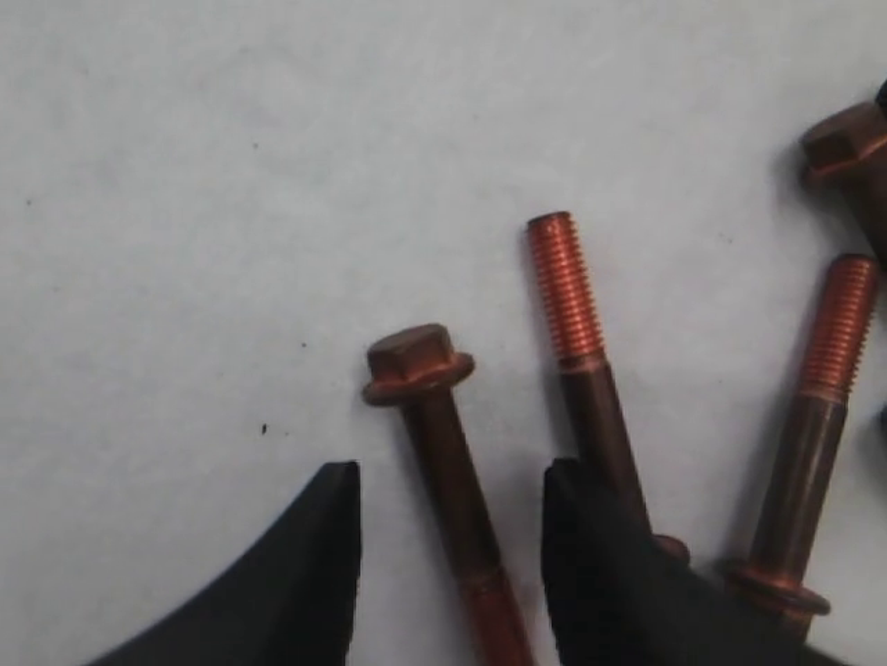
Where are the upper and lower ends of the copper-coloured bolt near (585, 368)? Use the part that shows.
(544, 216) and (630, 532)

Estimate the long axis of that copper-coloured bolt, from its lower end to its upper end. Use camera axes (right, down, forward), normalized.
x=-0.25, y=-0.97, z=-0.01

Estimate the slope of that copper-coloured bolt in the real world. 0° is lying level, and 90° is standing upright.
6 degrees

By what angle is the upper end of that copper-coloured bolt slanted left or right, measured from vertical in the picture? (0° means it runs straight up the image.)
Left by 15 degrees

